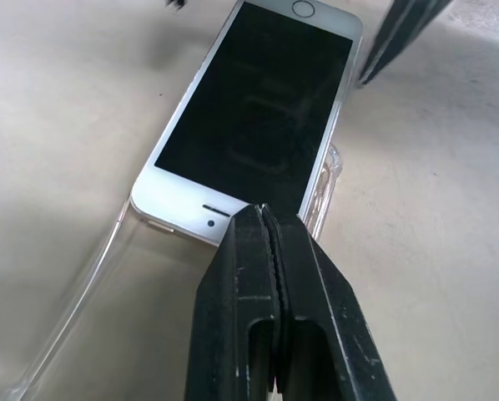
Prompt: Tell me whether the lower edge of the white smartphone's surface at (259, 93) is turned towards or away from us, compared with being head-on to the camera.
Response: Towards us

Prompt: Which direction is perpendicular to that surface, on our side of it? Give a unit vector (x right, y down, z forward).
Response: [0.14, -0.36, -0.92]

